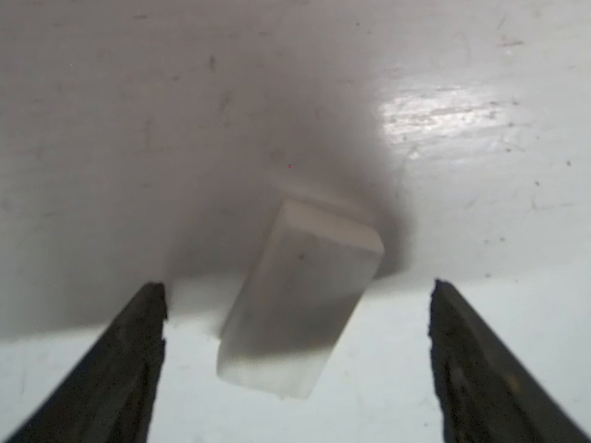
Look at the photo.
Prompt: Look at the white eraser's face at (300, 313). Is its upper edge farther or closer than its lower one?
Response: closer

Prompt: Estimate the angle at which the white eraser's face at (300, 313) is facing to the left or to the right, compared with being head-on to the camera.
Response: right by 6°

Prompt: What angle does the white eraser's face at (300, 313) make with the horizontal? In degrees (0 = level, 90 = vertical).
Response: 2°

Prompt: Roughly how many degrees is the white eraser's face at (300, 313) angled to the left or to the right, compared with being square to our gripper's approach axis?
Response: right by 4°

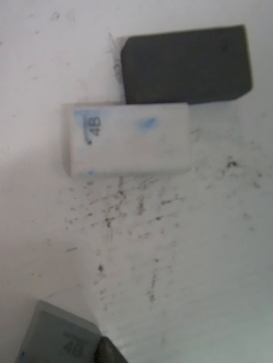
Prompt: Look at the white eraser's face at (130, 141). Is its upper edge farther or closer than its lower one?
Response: farther

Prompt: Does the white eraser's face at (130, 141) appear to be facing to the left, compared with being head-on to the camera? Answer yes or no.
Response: no

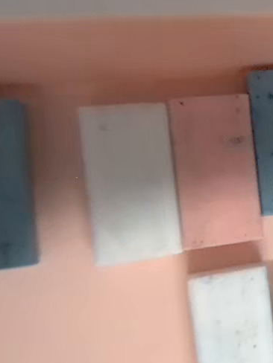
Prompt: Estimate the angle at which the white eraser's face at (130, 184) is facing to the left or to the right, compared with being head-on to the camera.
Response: left by 5°

